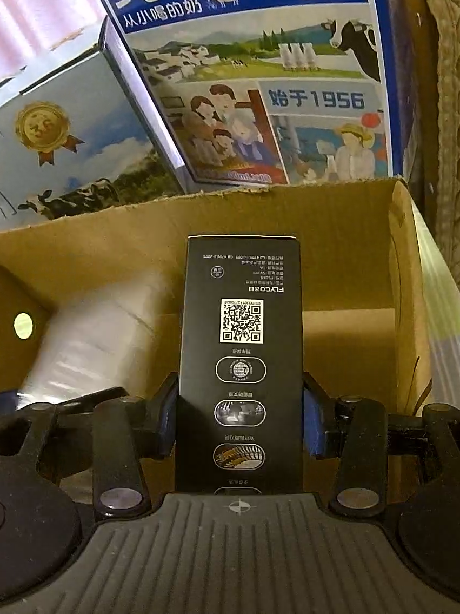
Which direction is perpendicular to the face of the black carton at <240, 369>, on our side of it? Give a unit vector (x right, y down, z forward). (-0.06, -0.29, -0.95)
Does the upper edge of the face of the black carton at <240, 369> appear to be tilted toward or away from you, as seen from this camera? away
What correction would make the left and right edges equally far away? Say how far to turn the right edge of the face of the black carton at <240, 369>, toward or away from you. turn it away from me by 2 deg
